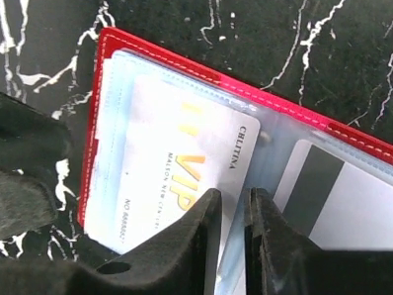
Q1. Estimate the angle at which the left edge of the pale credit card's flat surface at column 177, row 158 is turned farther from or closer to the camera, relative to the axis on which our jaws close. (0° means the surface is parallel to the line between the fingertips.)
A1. 24 deg farther.

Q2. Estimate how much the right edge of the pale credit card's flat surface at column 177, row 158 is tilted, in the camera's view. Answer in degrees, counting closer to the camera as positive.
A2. 34

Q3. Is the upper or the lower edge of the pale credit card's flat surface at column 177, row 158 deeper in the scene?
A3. Lower.

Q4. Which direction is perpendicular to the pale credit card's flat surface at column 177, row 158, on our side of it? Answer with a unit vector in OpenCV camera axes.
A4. x=-0.50, y=0.24, z=-0.83

